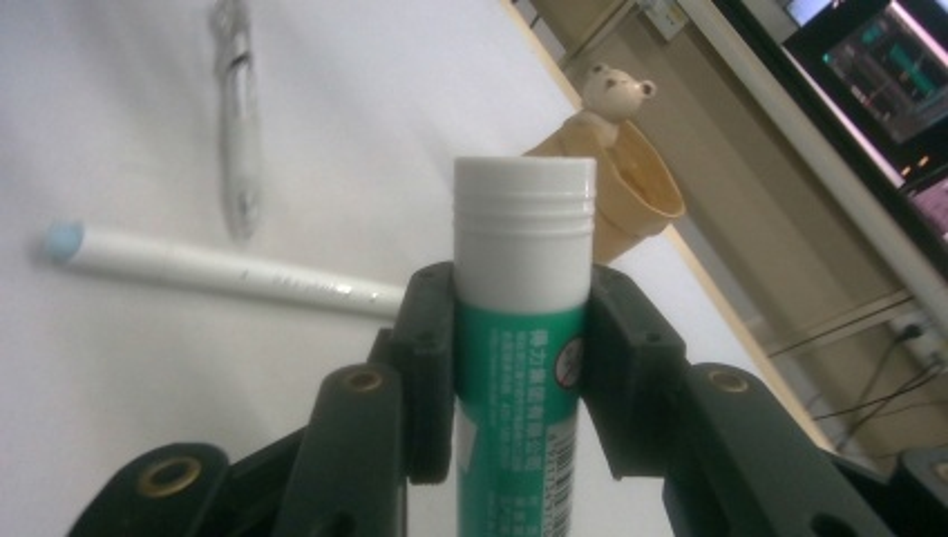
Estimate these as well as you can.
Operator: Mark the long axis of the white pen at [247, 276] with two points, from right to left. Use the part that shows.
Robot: [402, 303] and [45, 241]
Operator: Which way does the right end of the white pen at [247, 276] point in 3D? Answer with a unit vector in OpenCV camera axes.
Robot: [0.78, 0.19, 0.59]
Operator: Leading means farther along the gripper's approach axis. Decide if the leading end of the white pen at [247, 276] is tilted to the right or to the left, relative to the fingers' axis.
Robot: Right
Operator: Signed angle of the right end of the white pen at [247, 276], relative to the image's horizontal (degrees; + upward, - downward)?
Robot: -10
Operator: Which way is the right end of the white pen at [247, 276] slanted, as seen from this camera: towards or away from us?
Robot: Away
